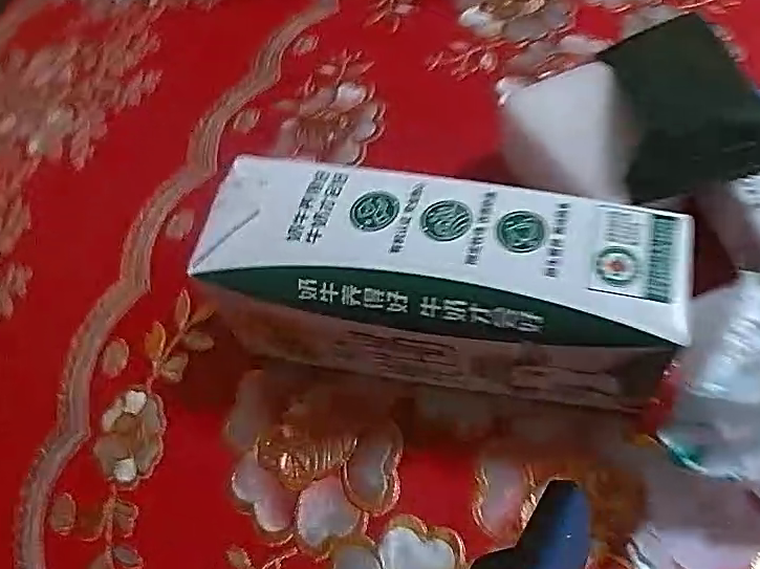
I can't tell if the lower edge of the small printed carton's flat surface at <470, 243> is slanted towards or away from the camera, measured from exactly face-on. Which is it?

Towards.

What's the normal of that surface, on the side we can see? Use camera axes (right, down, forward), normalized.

(-0.19, -0.50, -0.85)

